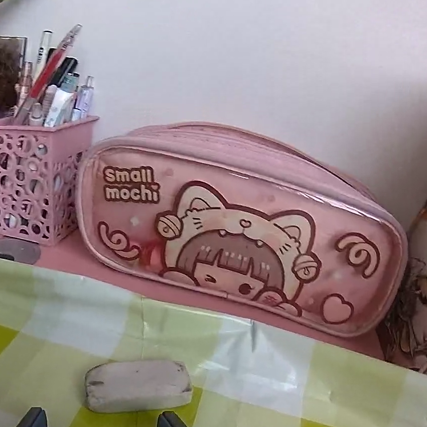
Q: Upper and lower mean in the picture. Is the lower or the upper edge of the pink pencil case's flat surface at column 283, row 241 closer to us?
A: Upper.
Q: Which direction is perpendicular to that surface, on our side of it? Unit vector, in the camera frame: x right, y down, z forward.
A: x=-0.05, y=0.29, z=-0.95
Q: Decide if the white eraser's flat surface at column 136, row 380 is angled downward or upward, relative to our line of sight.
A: Up.
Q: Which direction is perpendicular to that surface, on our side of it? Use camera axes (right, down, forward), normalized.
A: x=0.19, y=-0.90, z=-0.40
